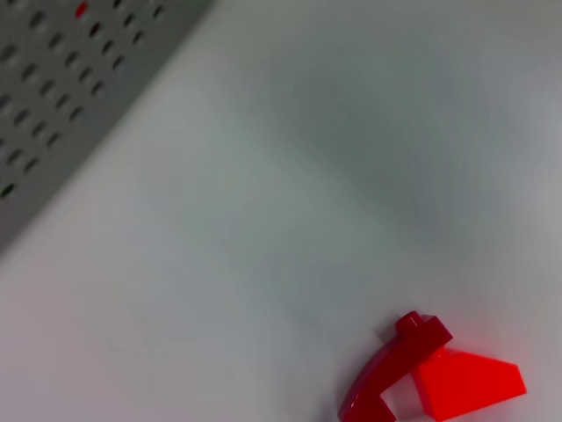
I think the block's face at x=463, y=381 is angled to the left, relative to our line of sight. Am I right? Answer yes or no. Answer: no
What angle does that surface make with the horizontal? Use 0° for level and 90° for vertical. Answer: 15 degrees
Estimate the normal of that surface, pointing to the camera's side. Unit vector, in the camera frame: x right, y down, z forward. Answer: x=0.20, y=-0.31, z=-0.93
